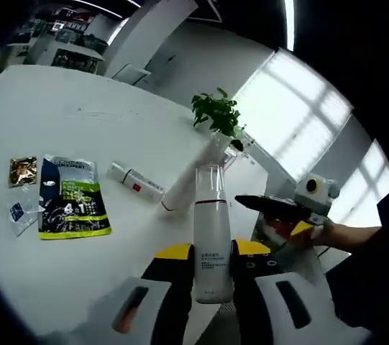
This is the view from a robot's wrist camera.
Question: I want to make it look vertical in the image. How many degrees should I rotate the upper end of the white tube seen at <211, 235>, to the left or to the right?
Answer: Turn it right by 3 degrees.

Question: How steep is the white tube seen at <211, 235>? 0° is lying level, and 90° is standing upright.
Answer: 20 degrees.

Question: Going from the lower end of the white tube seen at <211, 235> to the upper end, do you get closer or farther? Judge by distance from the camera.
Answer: Farther.

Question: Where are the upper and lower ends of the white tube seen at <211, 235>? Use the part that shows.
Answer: <207, 165> and <214, 303>

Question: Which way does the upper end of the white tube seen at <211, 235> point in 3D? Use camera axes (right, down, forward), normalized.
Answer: x=0.00, y=-0.82, z=0.57

